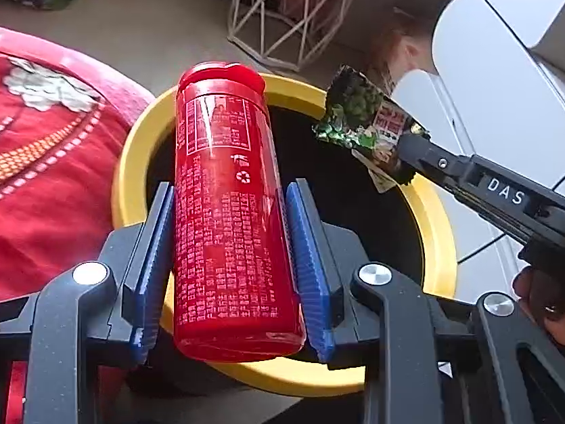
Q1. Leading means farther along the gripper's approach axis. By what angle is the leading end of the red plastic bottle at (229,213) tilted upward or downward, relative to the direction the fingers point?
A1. upward by 30°

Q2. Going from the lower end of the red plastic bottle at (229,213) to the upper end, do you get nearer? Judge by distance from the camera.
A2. no

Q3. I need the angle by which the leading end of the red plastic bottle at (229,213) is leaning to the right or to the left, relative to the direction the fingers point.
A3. to the left by 4°

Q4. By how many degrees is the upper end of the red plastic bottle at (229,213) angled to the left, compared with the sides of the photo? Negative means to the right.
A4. 4

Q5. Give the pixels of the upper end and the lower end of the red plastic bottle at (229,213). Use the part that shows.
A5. (218,62) and (240,363)

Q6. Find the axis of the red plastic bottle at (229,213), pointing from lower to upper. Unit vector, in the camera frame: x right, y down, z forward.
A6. (-0.14, -0.87, 0.47)

